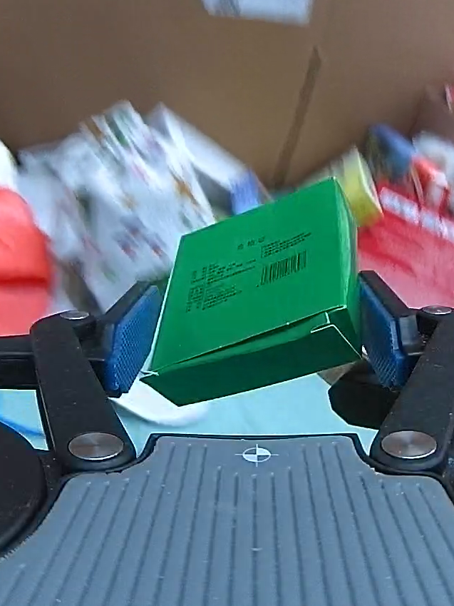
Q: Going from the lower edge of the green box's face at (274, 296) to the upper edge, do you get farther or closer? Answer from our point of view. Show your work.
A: Normal (right, down, forward): [-0.44, -0.64, -0.63]
Result: farther
